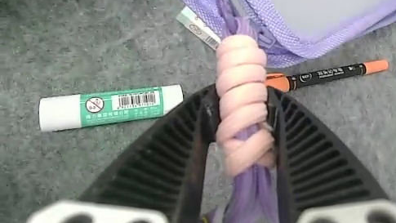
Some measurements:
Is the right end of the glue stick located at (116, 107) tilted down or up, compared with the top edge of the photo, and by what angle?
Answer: 7° up.
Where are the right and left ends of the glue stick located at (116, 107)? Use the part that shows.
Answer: (183, 99) and (39, 117)
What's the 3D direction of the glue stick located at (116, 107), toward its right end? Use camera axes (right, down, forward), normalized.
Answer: [0.99, -0.12, 0.10]
